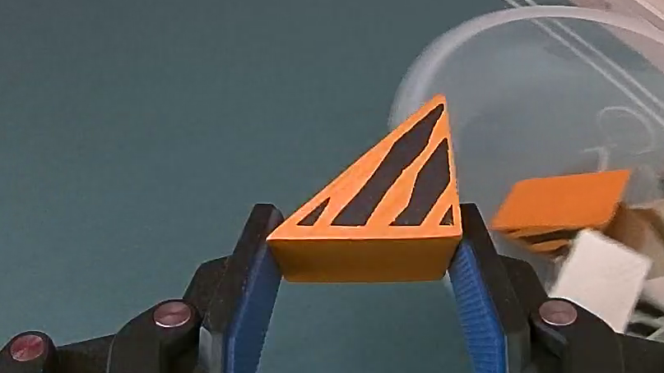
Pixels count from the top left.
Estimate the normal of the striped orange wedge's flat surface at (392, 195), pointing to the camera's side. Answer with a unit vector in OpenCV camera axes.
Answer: [-0.13, -0.68, -0.72]
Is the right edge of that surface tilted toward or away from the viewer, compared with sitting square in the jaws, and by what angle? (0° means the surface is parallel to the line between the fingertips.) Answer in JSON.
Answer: {"direction": "toward", "degrees": 6}
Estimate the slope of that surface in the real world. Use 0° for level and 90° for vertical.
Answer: 11°.
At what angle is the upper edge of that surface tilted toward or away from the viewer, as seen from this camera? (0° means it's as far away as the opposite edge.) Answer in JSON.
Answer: {"direction": "away", "degrees": 42}
